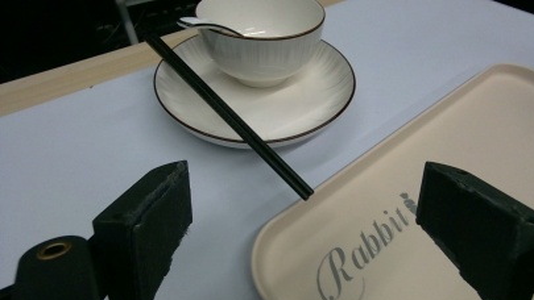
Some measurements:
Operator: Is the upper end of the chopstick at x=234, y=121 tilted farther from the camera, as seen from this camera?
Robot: yep
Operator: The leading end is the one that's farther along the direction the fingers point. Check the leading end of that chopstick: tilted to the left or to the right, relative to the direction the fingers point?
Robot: left
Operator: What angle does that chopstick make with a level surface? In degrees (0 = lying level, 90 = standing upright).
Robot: 2°
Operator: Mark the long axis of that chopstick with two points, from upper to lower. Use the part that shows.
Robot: x=148, y=33 and x=309, y=196
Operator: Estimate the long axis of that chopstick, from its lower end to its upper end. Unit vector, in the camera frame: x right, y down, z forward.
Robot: [-0.61, -0.62, 0.49]
